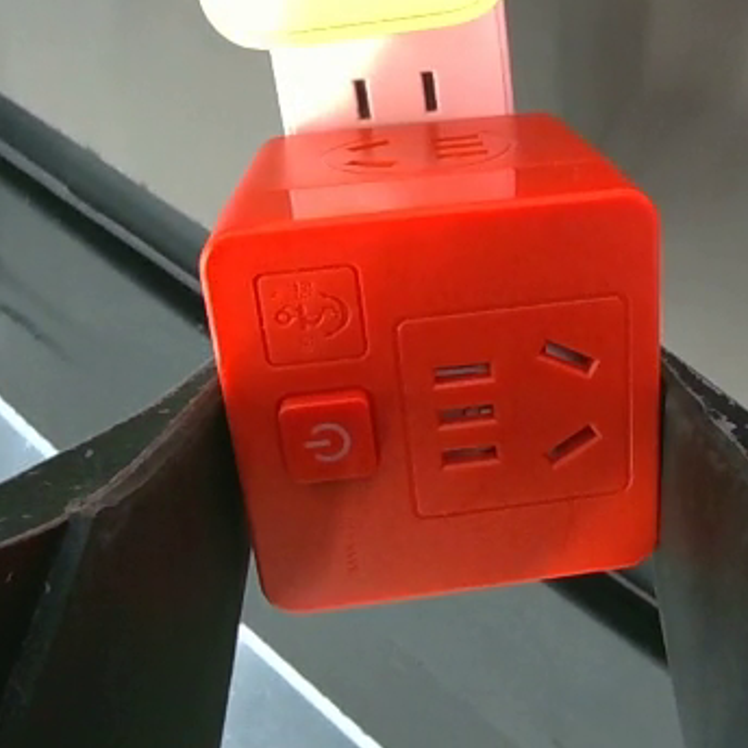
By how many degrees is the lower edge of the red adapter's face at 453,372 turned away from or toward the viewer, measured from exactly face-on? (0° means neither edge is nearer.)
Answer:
away by 23°
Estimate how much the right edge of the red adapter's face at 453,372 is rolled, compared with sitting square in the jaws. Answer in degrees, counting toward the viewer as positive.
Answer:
-4
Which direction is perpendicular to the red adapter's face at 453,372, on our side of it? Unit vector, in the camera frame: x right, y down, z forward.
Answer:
x=-0.03, y=0.39, z=-0.92
